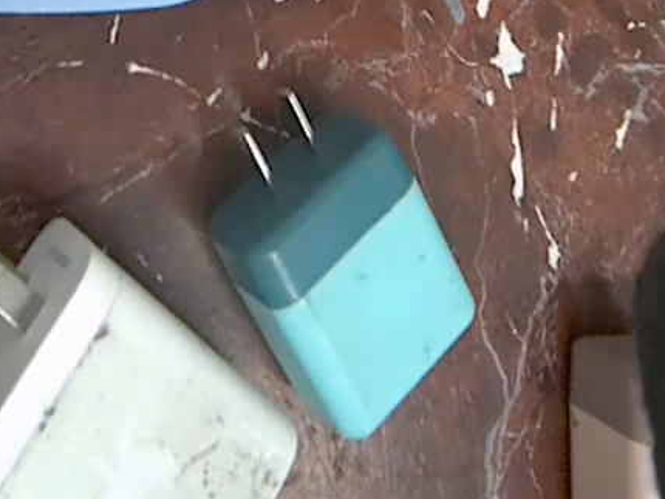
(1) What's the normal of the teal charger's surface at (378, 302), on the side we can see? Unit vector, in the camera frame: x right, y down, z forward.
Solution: x=0.53, y=0.25, z=-0.81
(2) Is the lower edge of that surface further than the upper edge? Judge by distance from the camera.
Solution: yes
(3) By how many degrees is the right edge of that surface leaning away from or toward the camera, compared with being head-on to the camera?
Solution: away from the camera by 36 degrees
